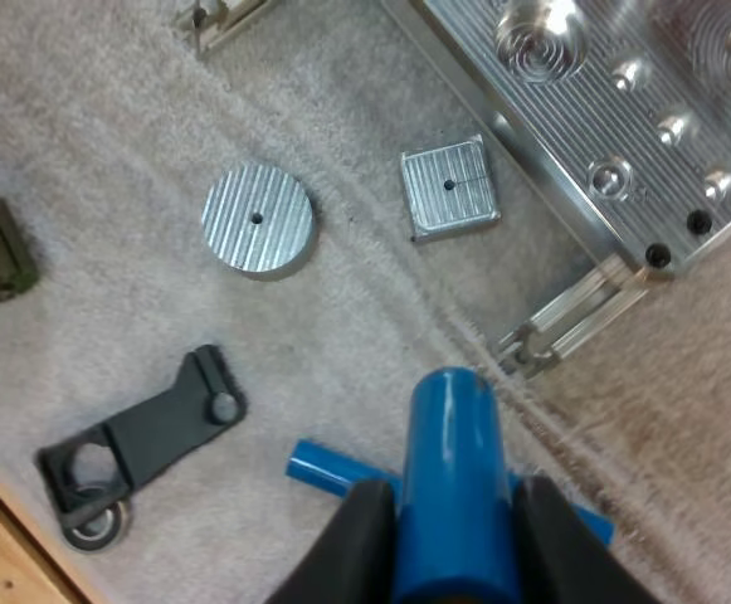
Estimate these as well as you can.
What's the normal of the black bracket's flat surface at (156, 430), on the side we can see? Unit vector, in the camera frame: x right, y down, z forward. (0.04, -0.14, -0.99)
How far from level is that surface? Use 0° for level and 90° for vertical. 5 degrees
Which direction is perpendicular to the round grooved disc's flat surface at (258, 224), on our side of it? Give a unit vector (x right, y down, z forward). (-0.04, -0.12, -0.99)
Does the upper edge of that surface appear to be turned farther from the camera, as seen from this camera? yes
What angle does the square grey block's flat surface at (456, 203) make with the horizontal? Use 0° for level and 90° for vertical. 1 degree
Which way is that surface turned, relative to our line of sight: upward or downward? upward
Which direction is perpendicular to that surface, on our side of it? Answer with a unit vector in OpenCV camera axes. (-0.03, -0.12, -0.99)
